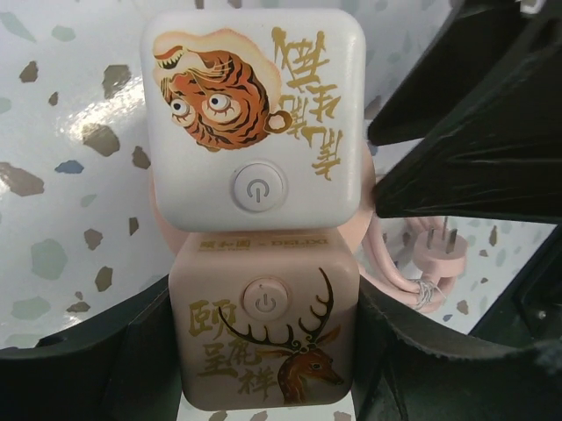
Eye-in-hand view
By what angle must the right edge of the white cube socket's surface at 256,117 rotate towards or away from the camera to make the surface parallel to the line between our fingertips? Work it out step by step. Normal (right, down, forward): (0.04, 0.23, -0.97)
Line between the fingertips: (1.00, 0.00, 0.00)
Result: turn it towards the camera by 2°
